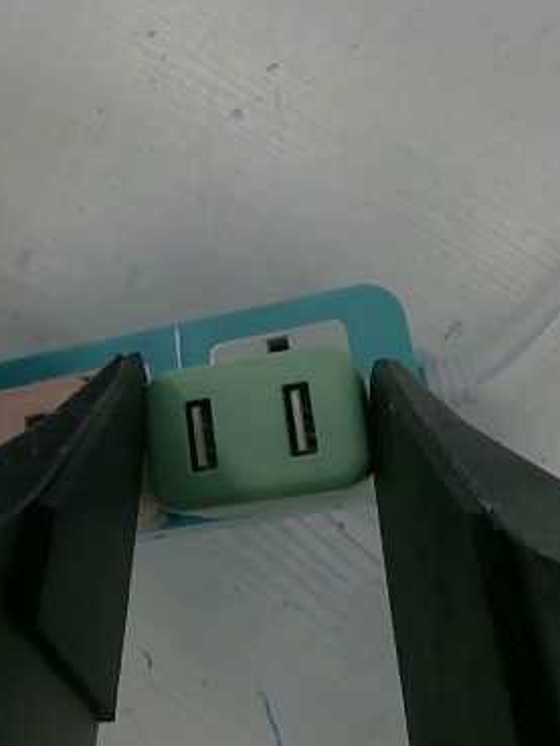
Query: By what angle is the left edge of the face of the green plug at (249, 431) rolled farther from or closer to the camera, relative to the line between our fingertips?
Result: farther by 8 degrees
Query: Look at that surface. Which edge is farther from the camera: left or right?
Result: left
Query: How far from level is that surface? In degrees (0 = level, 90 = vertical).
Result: 11 degrees
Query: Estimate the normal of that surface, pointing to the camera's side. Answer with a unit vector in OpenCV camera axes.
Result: x=-0.13, y=-0.14, z=-0.98
